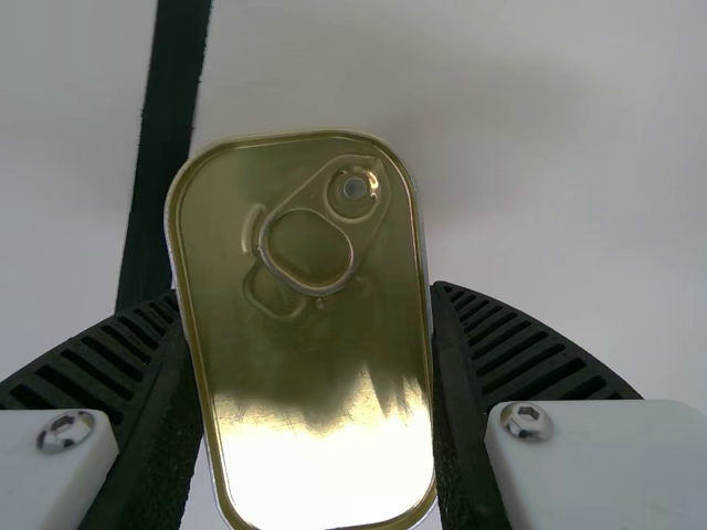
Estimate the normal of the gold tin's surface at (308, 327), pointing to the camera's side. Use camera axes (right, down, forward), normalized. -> (0.08, 0.06, -1.00)
